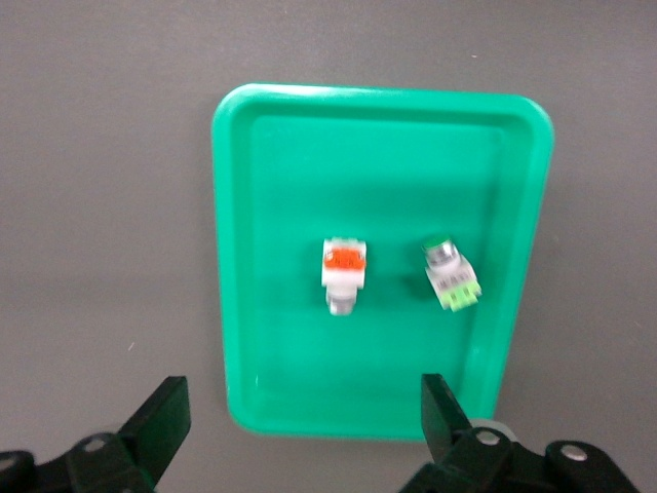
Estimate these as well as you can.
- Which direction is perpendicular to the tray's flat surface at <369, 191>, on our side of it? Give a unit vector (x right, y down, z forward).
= x=-0.02, y=0.32, z=-0.95
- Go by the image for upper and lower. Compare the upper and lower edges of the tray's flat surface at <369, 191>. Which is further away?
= lower
